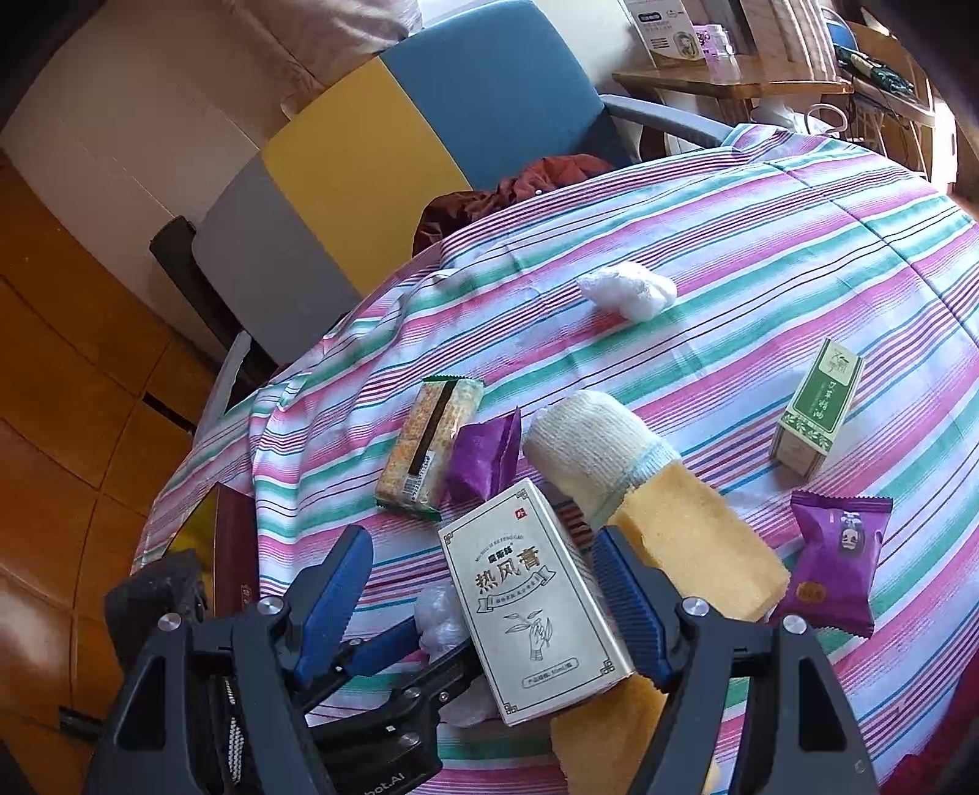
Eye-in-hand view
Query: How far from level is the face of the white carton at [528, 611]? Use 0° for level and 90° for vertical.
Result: 2°
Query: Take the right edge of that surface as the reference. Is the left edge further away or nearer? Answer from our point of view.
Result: Further away
